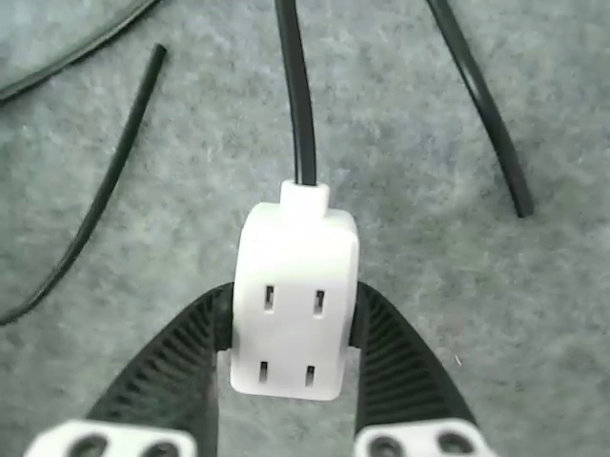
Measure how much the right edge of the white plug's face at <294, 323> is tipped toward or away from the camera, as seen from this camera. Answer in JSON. {"direction": "toward", "degrees": 5}
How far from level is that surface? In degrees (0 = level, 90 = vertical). 4°.
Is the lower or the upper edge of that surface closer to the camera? Upper.
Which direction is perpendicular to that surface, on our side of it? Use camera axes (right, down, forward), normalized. [-0.05, 0.21, -0.98]
